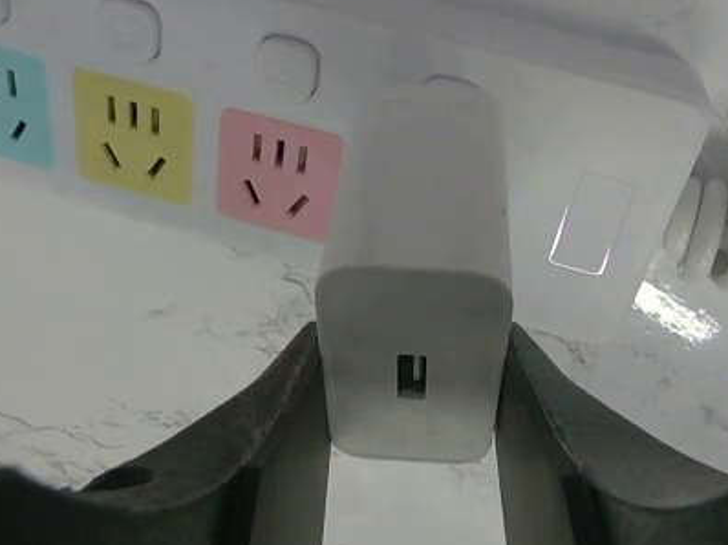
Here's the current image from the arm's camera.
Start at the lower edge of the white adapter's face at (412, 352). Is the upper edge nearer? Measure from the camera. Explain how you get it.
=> Normal (right, down, forward): (-0.12, 0.58, -0.81)
Result: yep
